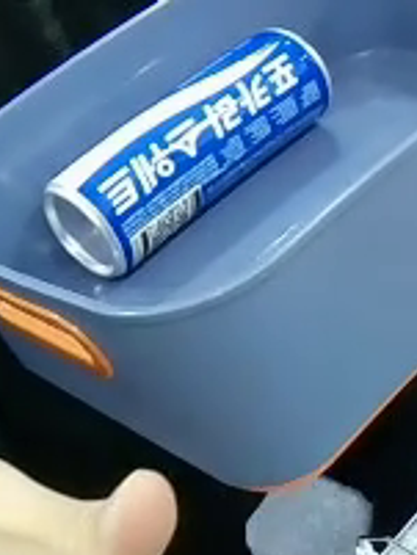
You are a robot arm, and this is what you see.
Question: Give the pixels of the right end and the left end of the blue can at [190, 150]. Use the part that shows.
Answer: [322, 60] and [64, 247]

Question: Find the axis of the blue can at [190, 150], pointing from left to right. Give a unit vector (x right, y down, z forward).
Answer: x=0.70, y=-0.59, z=0.41

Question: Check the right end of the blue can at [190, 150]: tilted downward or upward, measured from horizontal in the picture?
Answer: Upward

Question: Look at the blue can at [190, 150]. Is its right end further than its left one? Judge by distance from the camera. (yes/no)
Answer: Yes

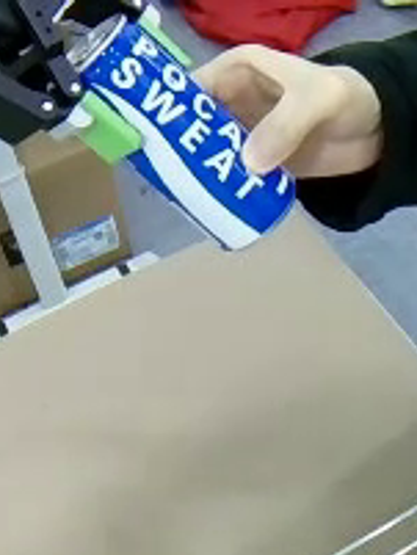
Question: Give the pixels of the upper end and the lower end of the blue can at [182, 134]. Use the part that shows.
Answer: [105, 31] and [257, 239]

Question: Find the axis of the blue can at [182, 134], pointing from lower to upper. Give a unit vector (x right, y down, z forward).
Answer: x=-0.54, y=-0.70, z=-0.46

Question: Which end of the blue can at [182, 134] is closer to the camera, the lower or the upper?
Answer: The upper end

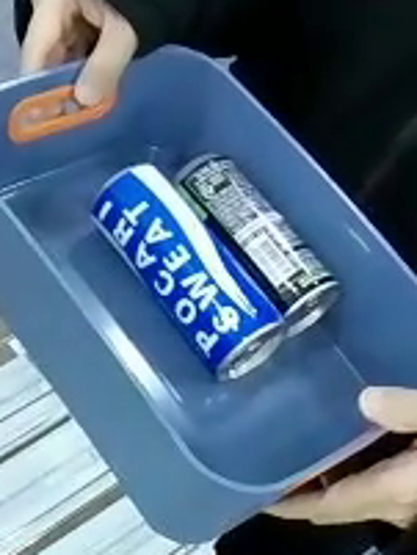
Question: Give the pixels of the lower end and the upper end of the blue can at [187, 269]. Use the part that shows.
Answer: [259, 364] and [112, 177]

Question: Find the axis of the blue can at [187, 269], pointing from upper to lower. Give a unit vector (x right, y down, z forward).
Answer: x=0.58, y=0.74, z=-0.33

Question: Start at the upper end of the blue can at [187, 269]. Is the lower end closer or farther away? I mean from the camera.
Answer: Closer

